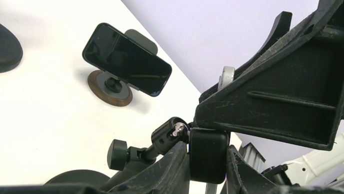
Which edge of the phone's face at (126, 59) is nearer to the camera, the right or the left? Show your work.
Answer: Normal (right, down, forward): [0.36, 0.17, -0.92]
Result: The left edge.
